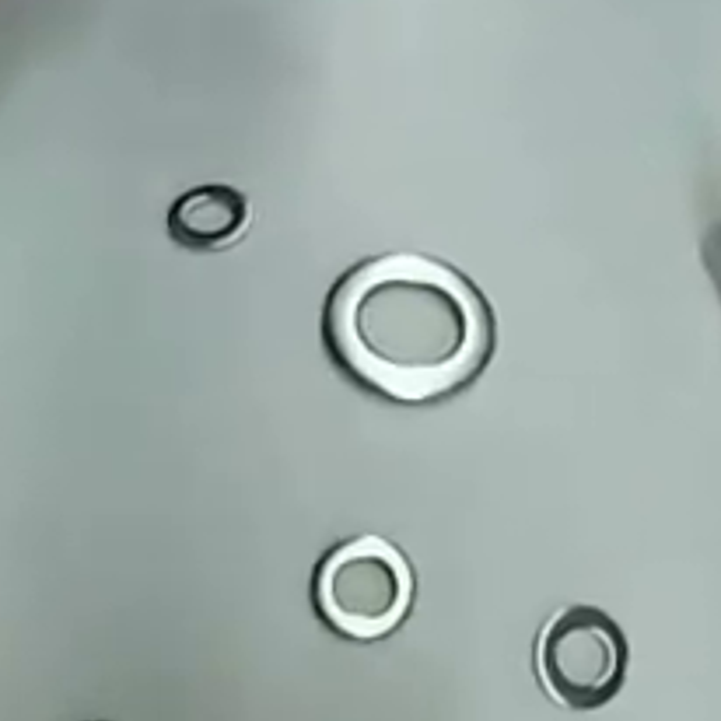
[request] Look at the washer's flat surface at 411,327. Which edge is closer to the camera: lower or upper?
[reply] The lower edge.
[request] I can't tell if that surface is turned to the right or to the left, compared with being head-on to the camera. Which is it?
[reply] To the right.
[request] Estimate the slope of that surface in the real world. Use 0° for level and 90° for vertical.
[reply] 0°.
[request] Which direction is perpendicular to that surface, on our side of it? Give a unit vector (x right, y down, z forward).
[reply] x=0.07, y=-0.49, z=-0.87
